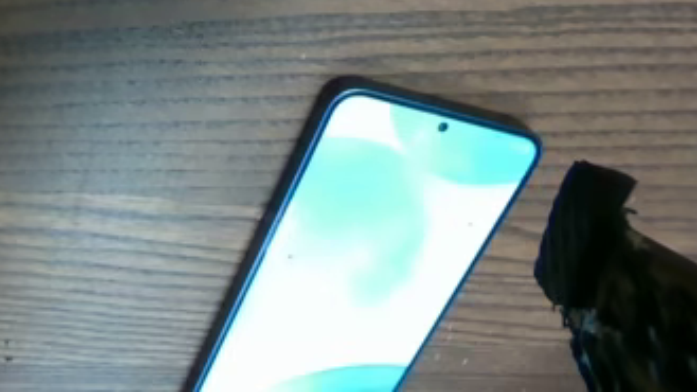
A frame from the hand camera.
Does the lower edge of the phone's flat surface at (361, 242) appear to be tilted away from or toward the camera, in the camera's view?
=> away from the camera
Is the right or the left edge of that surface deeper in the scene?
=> the right edge
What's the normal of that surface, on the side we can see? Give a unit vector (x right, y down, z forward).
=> x=0.29, y=0.61, z=-0.74
